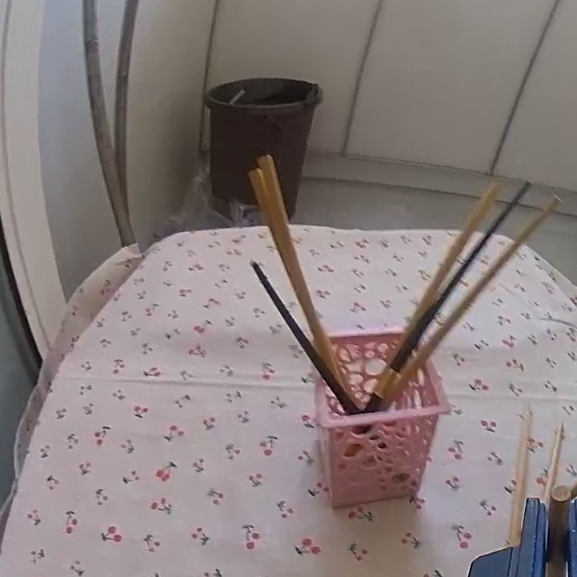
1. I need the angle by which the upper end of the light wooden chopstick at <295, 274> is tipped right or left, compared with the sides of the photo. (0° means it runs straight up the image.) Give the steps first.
Ends: upper <258, 158>; lower <342, 388>
Result: 20 degrees left
